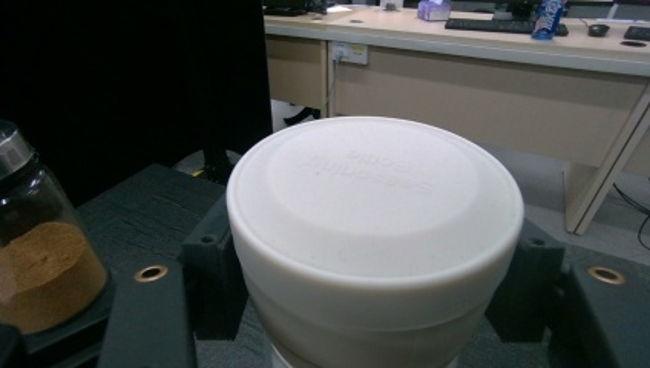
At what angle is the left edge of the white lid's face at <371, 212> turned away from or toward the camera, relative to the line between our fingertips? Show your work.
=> Normal (right, down, forward): [0.00, -0.78, -0.62]
Line between the fingertips: [1.00, 0.01, 0.01]
Result: 1° away
